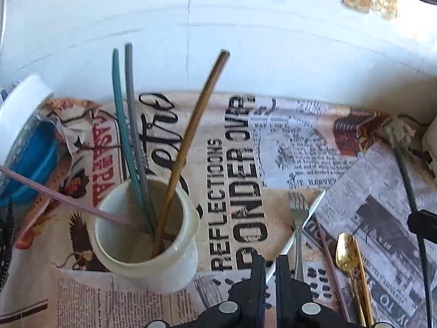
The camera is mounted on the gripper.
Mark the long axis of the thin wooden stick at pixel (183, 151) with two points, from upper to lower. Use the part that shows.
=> (226, 50) and (154, 257)
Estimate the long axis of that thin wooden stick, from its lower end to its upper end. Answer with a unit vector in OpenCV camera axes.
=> (0.35, -0.92, -0.19)
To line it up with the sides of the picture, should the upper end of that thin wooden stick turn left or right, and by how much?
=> Turn it 19 degrees left.
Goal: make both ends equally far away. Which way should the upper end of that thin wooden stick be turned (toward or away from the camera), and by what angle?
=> Turn it 13 degrees away from the camera.
